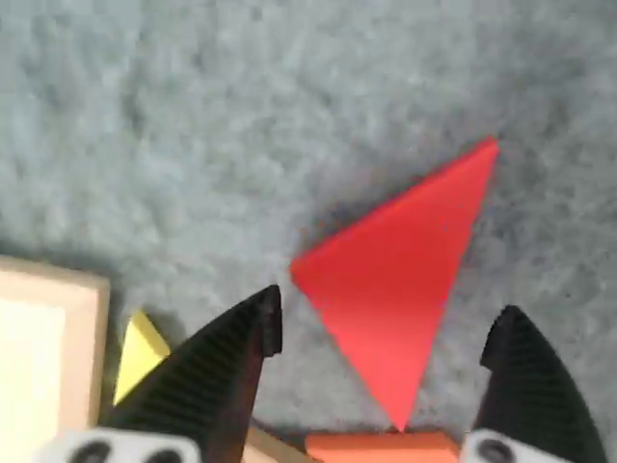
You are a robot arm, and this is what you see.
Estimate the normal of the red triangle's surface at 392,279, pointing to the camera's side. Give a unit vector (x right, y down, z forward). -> [0.00, 0.27, -0.96]
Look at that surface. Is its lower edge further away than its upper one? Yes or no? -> yes
